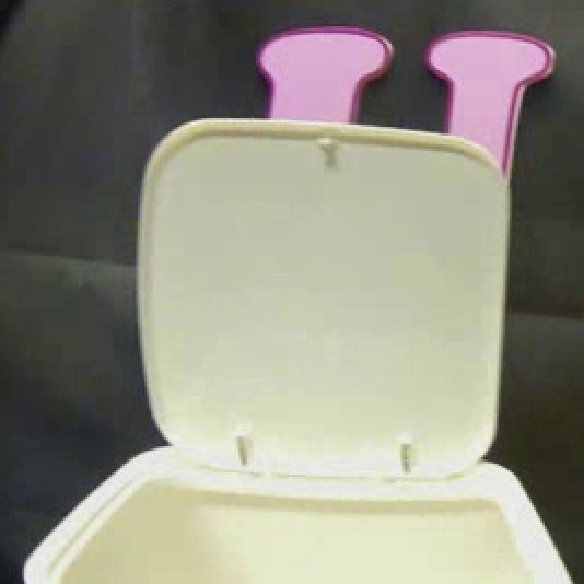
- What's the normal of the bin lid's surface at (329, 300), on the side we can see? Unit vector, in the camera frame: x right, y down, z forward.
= (-0.17, 0.18, -0.97)
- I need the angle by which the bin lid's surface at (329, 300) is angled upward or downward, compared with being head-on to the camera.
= Downward by 12°
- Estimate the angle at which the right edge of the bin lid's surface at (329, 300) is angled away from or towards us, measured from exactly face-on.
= Towards us by 7°
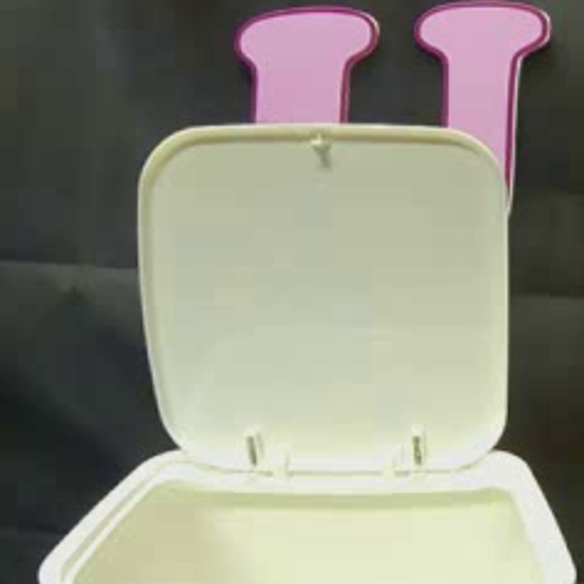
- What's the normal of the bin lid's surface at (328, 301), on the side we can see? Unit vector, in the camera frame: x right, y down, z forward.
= (-0.16, 0.21, -0.96)
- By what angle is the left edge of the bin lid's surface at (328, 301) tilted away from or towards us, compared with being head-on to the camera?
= Away from us by 7°
